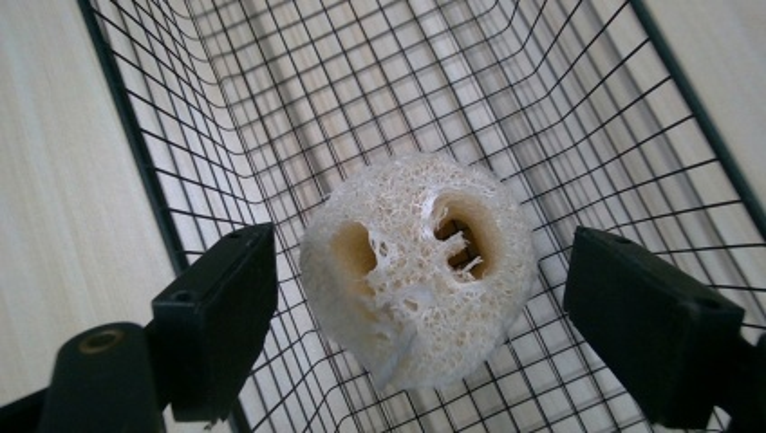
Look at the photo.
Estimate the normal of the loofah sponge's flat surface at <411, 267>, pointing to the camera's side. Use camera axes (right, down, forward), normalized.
x=-0.10, y=-0.24, z=-0.97
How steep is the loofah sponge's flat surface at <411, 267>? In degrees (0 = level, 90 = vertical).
8 deg
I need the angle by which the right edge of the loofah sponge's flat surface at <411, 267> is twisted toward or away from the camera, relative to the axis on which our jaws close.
6 deg toward the camera
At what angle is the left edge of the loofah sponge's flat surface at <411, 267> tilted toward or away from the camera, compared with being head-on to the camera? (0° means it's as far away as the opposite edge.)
2 deg away from the camera
